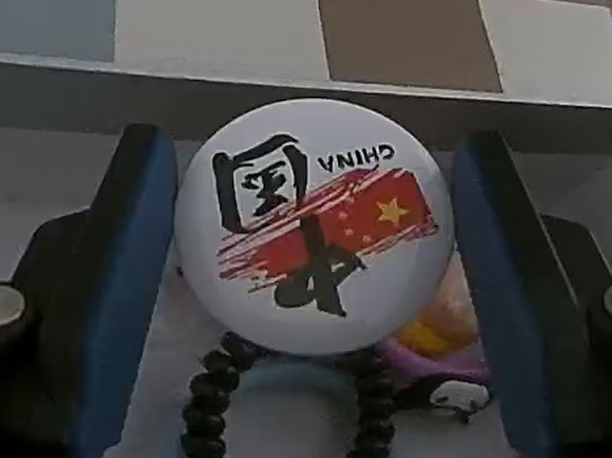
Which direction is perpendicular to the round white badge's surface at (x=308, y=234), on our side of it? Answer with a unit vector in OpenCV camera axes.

[-0.04, -0.31, -0.95]

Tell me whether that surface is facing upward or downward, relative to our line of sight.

upward

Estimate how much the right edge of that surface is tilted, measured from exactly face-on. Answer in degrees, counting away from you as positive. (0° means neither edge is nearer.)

-2

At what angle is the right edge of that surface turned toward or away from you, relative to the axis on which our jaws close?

3 deg toward me

